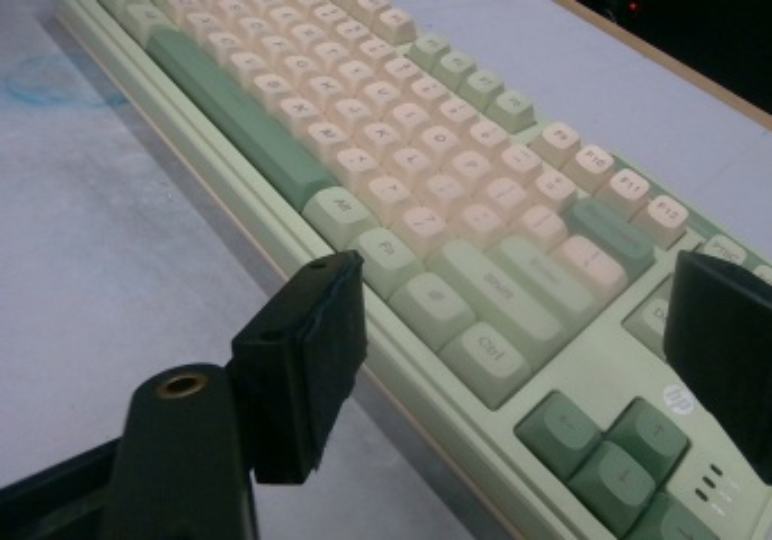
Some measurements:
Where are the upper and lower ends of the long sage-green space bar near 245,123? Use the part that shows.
154,32 and 319,198
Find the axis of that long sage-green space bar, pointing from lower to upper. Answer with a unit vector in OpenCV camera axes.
(-0.62, -0.63, 0.46)
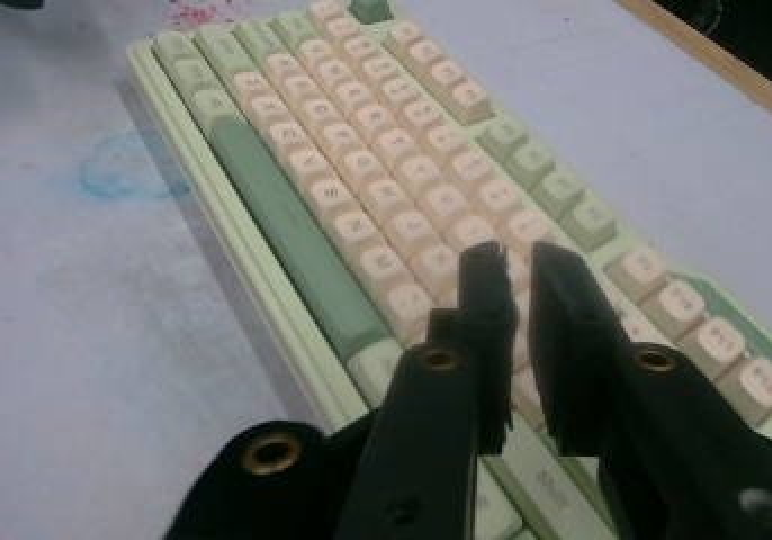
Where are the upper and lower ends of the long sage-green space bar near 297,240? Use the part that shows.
219,119 and 367,348
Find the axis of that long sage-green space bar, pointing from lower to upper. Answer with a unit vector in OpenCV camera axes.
(-0.51, -0.71, 0.48)
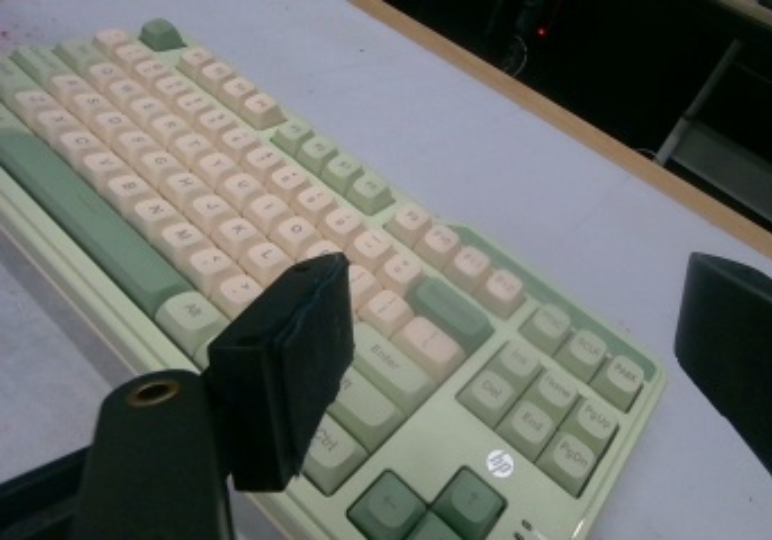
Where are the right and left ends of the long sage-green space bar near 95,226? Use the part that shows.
171,303 and 0,134
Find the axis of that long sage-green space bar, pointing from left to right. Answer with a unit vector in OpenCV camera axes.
(0.71, 0.58, -0.40)
